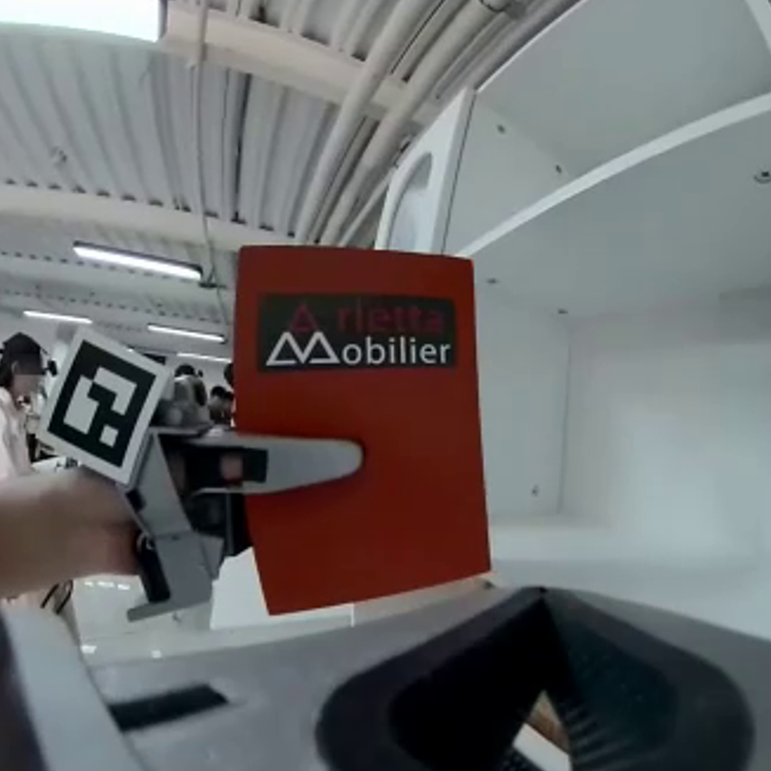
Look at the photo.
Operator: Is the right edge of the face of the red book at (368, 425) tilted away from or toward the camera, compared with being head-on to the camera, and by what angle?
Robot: Away by 2°
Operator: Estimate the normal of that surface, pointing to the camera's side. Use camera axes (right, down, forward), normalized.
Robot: x=0.08, y=-0.10, z=-0.99
